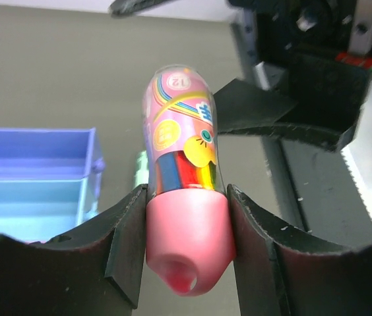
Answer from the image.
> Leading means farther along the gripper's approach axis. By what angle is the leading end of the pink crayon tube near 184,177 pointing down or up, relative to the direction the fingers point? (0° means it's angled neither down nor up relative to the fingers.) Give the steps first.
Ends: upper 174,65; lower 194,295
Axis, lower to upper (right, down, forward): (-0.08, -0.84, 0.54)
Fingers: (0.01, -0.76, 0.65)
Result: up by 7°
